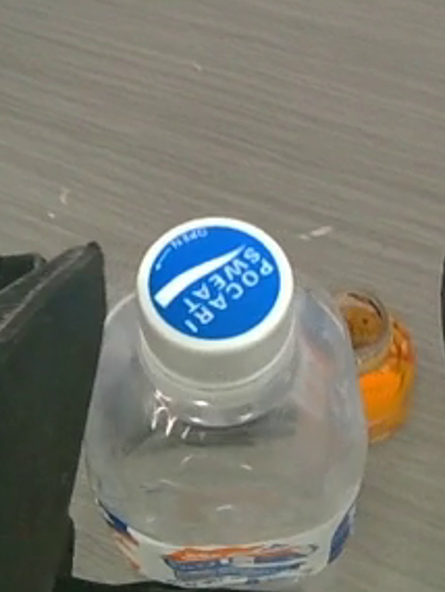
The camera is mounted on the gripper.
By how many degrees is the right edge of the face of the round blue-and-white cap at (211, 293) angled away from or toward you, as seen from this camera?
0 deg
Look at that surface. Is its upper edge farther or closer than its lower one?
farther
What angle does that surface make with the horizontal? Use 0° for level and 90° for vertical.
12 deg
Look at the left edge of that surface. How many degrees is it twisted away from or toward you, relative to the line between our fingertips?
4 deg toward
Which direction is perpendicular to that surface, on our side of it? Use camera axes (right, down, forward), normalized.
x=0.01, y=-0.46, z=-0.89
